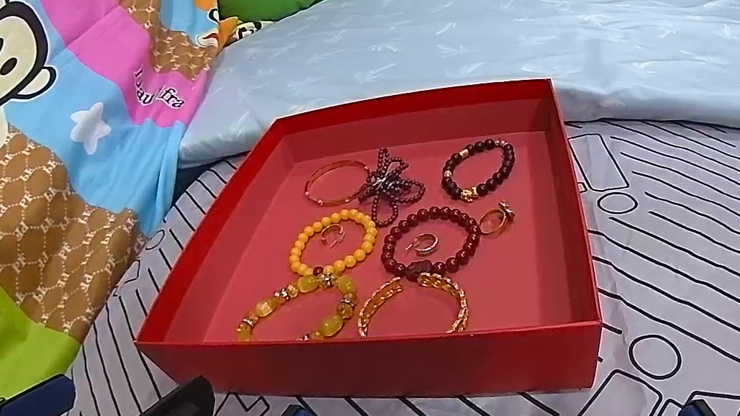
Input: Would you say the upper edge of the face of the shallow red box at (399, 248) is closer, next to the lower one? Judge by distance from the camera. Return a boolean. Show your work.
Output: Normal (right, down, forward): x=-0.29, y=-0.77, z=-0.56
Result: false
